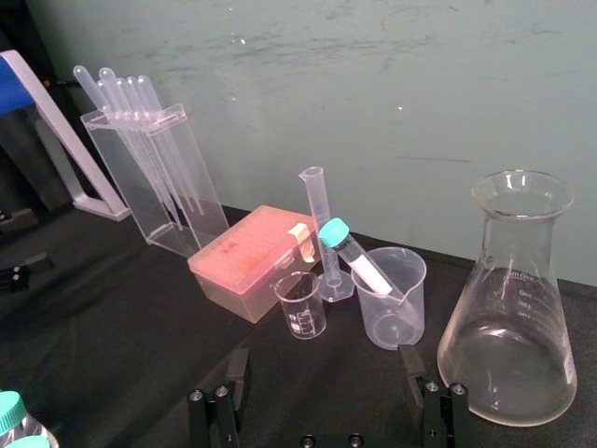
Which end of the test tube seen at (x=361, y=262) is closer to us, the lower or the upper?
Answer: upper
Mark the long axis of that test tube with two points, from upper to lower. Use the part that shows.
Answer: (x=325, y=224) and (x=398, y=302)
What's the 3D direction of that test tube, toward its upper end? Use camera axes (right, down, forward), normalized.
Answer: x=-0.68, y=-0.70, z=-0.23
